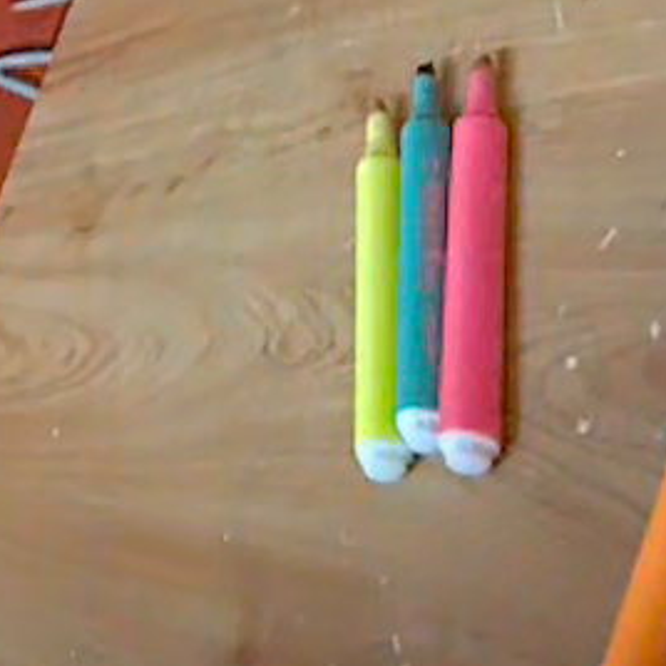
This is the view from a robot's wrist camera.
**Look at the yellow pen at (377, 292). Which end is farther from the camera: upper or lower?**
Upper.

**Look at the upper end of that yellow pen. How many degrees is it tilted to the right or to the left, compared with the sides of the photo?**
0°.

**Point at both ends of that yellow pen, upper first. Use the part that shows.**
(379, 110) and (376, 480)

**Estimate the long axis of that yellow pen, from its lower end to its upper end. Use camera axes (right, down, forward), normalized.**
x=0.04, y=-0.85, z=0.53

